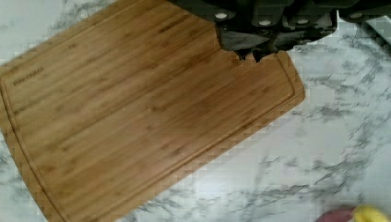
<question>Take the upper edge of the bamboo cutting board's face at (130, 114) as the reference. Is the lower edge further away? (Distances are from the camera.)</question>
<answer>nope</answer>
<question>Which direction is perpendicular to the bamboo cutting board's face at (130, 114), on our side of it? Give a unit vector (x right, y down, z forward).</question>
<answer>x=-0.02, y=-0.19, z=-0.98</answer>
